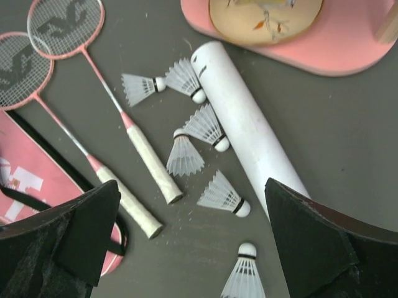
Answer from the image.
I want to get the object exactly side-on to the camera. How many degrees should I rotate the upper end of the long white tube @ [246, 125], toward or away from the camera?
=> Turn it 20 deg toward the camera
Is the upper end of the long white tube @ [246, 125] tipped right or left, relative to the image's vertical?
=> Left
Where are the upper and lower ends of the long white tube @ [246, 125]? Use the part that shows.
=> [200, 46] and [292, 204]
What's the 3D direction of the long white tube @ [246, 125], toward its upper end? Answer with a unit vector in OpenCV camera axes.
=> [-0.43, -0.85, 0.30]
